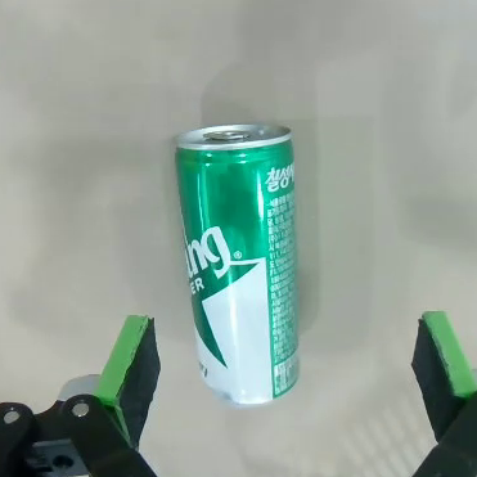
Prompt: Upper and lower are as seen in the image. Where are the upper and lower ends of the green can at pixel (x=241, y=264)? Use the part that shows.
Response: (x=232, y=124) and (x=252, y=404)

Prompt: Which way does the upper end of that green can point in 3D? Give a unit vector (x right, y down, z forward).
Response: [-0.07, -0.93, -0.36]

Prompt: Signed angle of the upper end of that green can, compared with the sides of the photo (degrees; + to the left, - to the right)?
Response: 4

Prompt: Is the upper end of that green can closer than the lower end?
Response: Yes.

